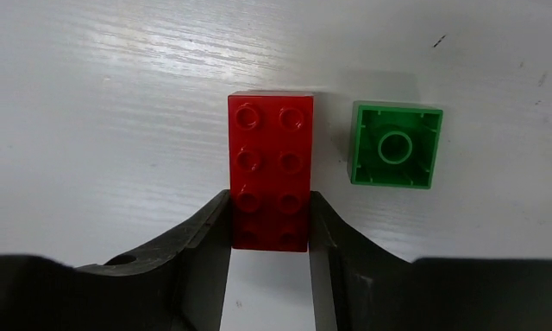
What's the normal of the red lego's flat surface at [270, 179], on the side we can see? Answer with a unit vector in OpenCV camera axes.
[-0.05, 0.24, -0.97]
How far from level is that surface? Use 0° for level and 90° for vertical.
3 deg
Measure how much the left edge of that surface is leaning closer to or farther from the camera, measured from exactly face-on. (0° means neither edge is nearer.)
farther from the camera by 4 deg
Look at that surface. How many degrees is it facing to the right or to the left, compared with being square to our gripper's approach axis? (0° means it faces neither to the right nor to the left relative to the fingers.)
to the left by 2 deg
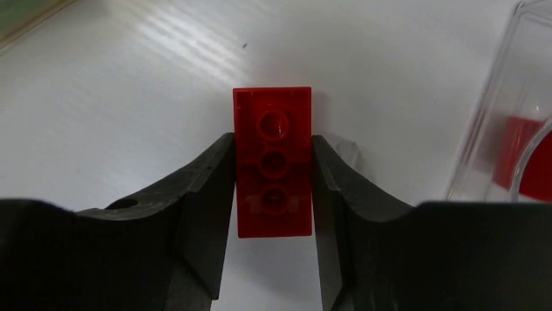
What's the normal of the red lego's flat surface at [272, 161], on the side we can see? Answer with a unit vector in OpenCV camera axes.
[0.05, 0.24, -0.97]
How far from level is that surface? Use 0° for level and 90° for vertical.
2 deg
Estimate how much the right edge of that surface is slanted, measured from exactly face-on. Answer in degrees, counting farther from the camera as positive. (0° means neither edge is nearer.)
2
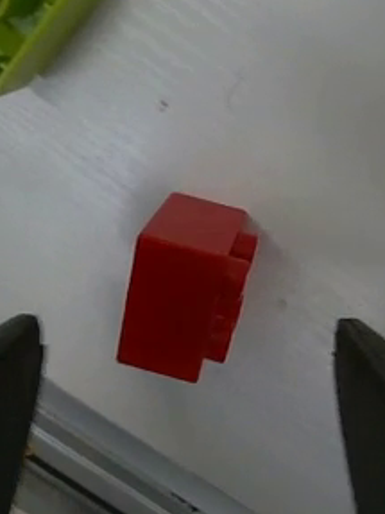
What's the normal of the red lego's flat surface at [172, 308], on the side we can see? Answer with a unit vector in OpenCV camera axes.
[-0.17, 0.40, -0.90]
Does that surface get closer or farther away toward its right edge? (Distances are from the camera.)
closer
